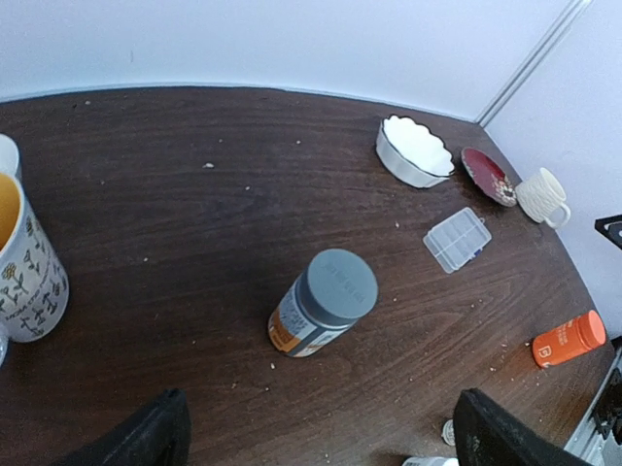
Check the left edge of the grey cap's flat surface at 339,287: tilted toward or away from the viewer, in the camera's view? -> Toward.
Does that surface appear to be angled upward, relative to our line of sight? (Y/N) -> Y
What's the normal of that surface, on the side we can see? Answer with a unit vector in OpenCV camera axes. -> (0.35, -0.53, -0.77)
